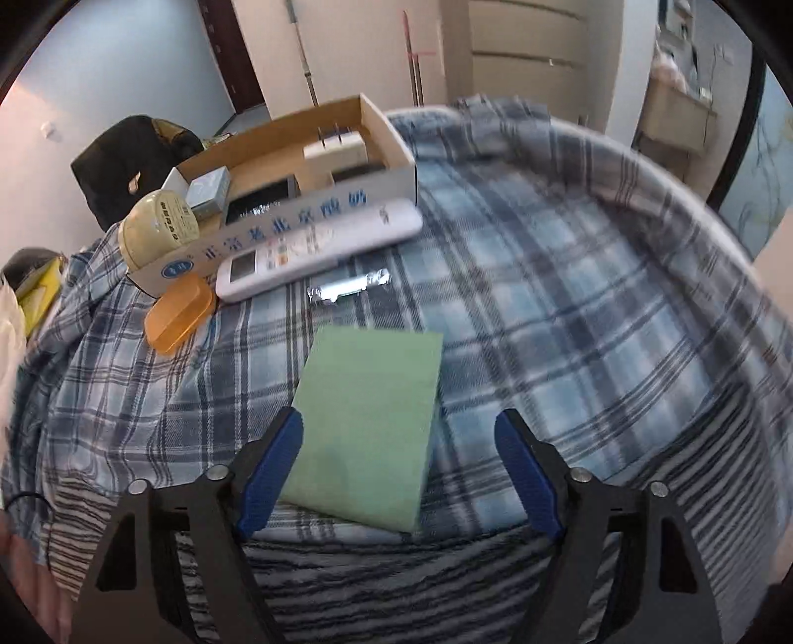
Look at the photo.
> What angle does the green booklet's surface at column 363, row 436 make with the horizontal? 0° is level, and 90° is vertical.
4°
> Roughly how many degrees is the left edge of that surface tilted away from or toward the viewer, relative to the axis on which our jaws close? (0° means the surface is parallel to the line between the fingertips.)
away by 8°
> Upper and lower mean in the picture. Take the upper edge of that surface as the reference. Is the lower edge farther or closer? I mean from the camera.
closer
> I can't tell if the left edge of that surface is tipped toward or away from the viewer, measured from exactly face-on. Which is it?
away
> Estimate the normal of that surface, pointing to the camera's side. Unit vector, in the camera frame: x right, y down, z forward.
(-0.13, -0.58, -0.81)
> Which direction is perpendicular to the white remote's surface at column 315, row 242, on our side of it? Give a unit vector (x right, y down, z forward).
(-0.09, -0.49, -0.87)
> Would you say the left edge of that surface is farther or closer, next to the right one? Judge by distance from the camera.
farther
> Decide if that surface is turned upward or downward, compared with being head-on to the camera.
up
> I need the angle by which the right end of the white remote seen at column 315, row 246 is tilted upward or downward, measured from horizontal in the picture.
up by 20°
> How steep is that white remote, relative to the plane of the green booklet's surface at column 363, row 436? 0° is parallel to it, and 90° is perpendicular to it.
1°
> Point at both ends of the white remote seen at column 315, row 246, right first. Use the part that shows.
column 420, row 212 and column 214, row 289
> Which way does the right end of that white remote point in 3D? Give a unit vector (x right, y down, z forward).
(0.94, -0.33, 0.08)
